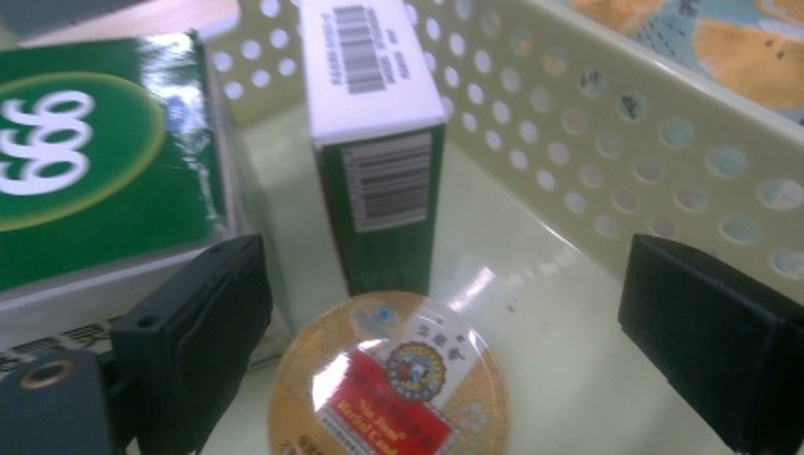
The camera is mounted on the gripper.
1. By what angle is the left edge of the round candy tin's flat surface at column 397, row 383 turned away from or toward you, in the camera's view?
toward by 3 degrees
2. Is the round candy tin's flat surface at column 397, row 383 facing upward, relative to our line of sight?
yes
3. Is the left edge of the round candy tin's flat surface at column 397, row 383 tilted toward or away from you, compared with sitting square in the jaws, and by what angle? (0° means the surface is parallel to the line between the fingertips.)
toward by 3 degrees
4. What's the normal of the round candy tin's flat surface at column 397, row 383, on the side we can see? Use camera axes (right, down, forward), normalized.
x=0.05, y=-0.52, z=-0.86
